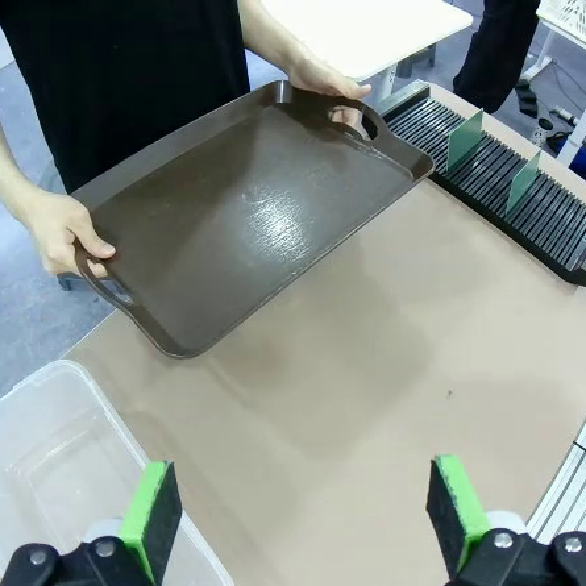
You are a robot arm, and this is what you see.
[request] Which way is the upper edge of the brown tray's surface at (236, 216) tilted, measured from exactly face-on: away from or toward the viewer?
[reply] away from the viewer
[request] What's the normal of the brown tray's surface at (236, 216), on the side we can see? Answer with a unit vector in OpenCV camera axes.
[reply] [0.00, -0.53, -0.85]
